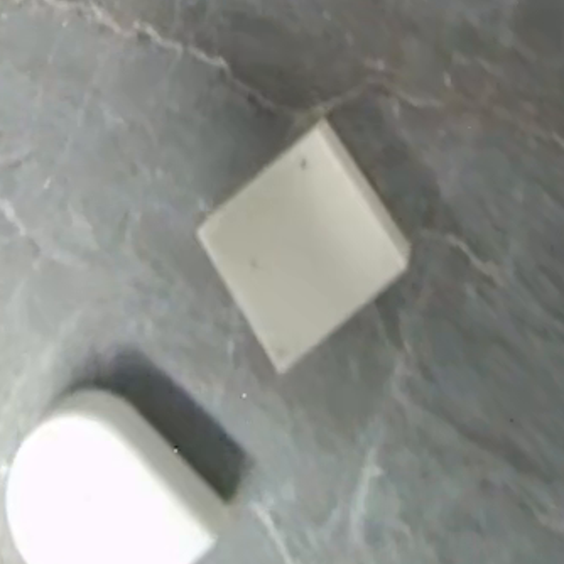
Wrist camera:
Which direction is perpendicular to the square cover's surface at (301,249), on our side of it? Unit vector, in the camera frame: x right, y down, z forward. [-0.16, 0.28, -0.95]
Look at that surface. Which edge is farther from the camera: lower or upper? The lower edge.
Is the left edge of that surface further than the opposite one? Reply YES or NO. YES
